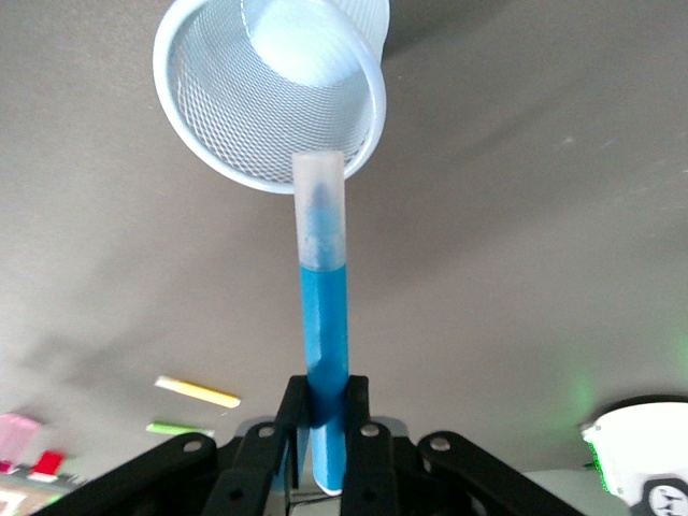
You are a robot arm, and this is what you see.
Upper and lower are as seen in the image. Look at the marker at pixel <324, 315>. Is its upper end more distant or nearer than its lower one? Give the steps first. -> Ends: upper <317, 152>; lower <333, 494>
Axis, lower to upper (right, down, forward): x=-0.03, y=-0.96, z=-0.29
Result: Nearer
